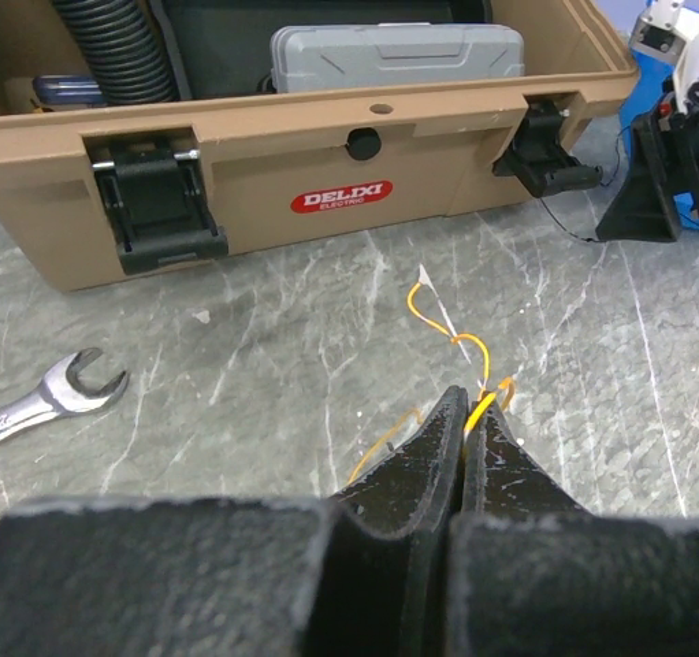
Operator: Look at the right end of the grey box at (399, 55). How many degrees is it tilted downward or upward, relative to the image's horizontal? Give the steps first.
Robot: Ends: right (523, 48); left (270, 63)
Result: Up by 3°.
